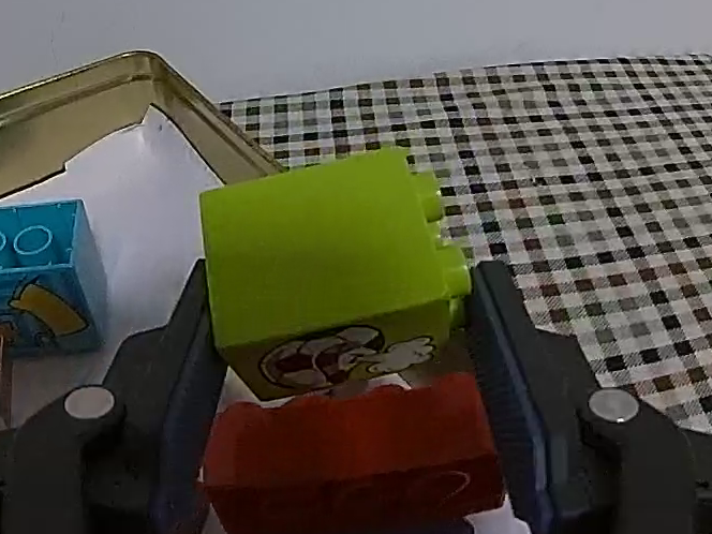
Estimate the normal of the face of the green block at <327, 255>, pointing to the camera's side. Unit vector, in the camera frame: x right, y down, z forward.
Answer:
[-0.06, -0.37, -0.93]
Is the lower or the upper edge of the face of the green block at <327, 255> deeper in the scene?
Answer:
the upper edge
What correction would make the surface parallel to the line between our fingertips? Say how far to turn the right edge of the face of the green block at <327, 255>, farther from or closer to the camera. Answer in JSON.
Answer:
{"turn": "farther", "degrees": 4}
